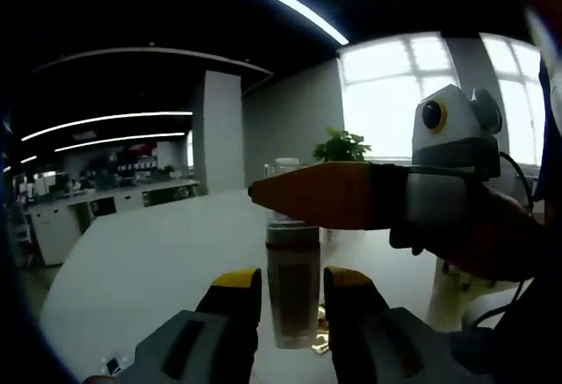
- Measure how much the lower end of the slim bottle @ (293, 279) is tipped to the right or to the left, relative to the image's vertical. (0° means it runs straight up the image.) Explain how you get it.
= Ends: lower (298, 347); upper (288, 209)
Result: To the right by 4 degrees.
